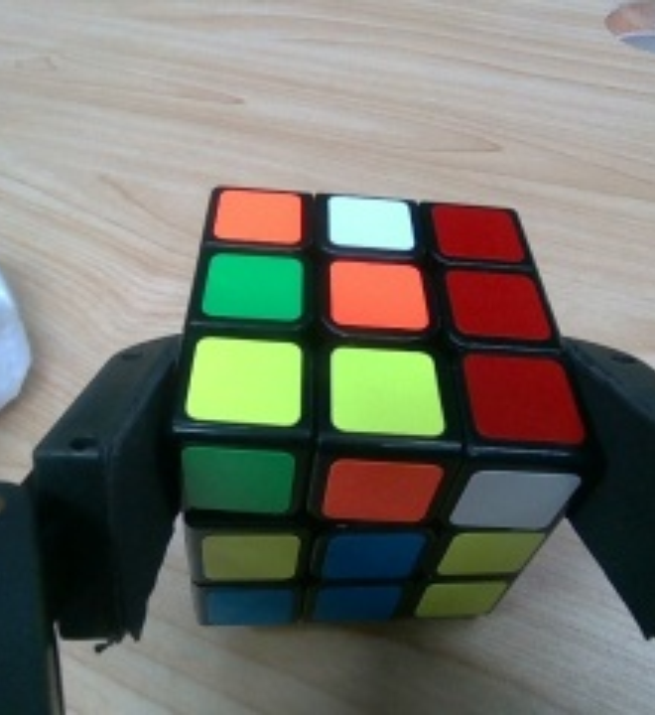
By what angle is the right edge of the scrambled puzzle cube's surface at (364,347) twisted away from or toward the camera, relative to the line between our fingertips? Away by 4 deg.
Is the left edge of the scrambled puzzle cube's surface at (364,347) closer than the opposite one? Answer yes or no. Yes.
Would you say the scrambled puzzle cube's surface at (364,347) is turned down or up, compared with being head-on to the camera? Up.
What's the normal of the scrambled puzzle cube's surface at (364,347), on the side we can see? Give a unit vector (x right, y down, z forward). x=0.10, y=-0.65, z=-0.75
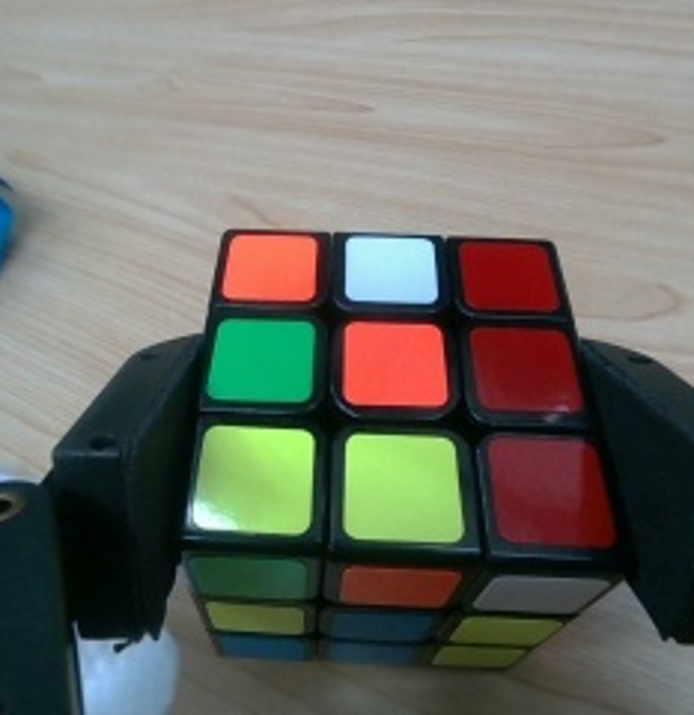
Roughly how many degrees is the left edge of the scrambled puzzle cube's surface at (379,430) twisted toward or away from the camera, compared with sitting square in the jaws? Away by 1 deg.
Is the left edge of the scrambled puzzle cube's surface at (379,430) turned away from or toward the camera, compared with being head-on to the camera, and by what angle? Toward by 5 deg.
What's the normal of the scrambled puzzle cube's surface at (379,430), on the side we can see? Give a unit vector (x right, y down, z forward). x=0.03, y=-0.59, z=-0.81
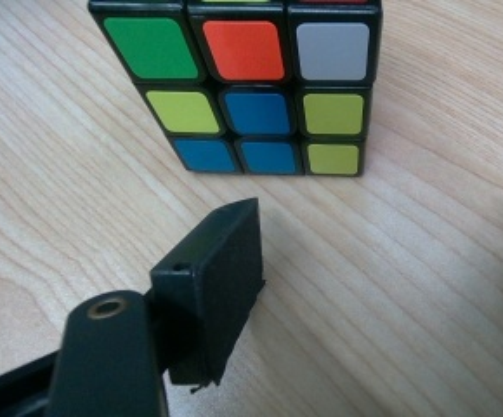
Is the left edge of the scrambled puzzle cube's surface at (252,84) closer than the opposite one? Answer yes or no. No.
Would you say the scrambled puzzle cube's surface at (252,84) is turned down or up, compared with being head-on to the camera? Down.
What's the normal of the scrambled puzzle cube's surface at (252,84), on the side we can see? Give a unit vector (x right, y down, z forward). x=-0.13, y=0.87, z=-0.48
